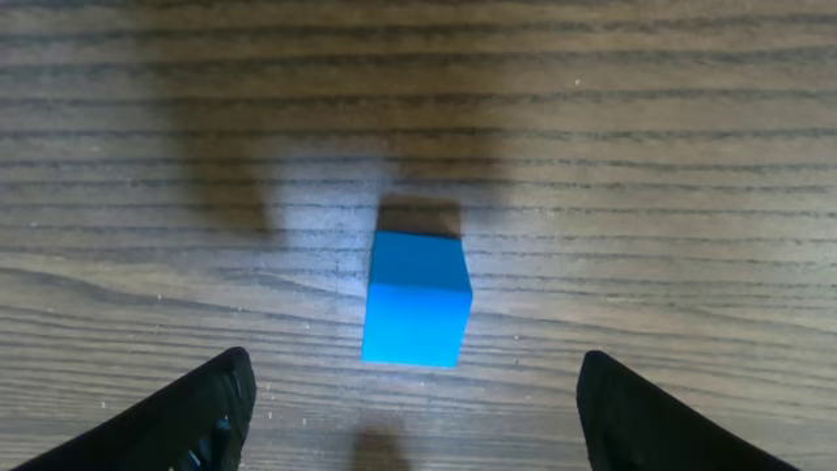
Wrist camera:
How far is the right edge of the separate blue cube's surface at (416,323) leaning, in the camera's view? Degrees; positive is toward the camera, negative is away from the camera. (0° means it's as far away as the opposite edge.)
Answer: -4
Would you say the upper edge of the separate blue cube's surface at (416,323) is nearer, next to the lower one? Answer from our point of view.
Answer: yes
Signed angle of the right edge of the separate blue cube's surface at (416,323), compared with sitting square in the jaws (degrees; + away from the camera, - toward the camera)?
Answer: 4
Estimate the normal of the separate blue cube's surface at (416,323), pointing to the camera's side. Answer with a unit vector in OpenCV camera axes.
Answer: [0.06, 0.41, -0.91]
